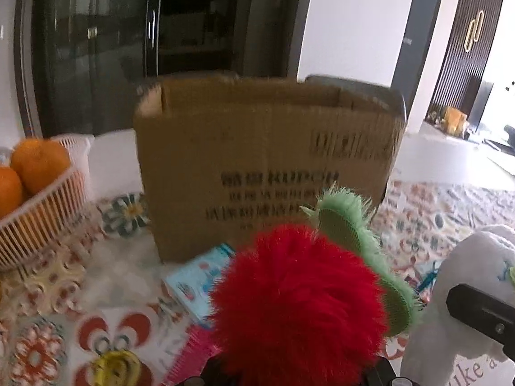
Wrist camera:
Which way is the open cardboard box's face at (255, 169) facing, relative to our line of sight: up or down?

Down

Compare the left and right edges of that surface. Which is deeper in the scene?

Right

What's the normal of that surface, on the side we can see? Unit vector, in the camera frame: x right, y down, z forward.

[0.17, 0.54, -0.82]

